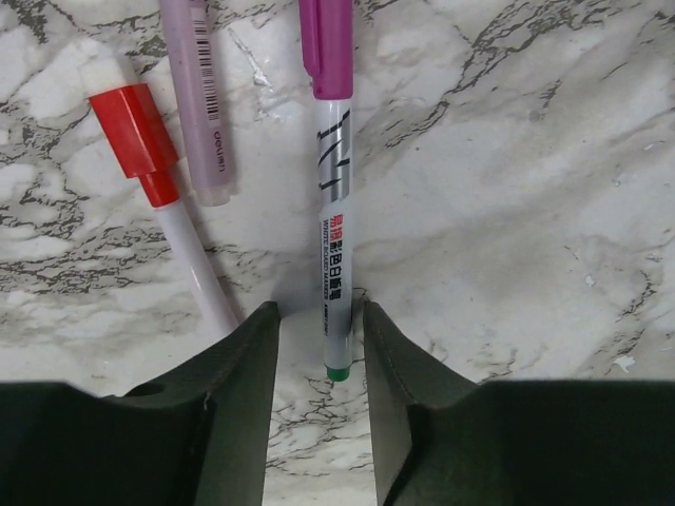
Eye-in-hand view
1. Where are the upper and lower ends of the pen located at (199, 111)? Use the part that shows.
(180, 0) and (215, 205)
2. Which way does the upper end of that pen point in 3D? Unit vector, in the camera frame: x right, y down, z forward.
[-0.04, -0.91, -0.41]
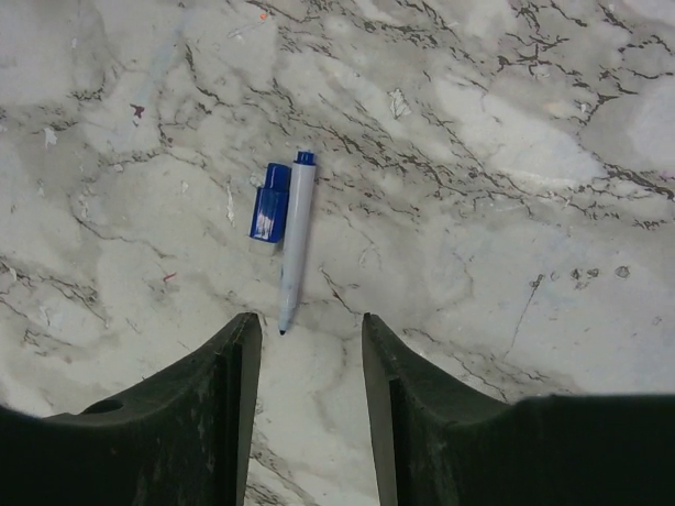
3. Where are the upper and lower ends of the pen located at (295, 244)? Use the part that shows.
(304, 151) and (285, 335)
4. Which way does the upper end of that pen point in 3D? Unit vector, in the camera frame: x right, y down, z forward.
[0.14, -0.91, -0.38]
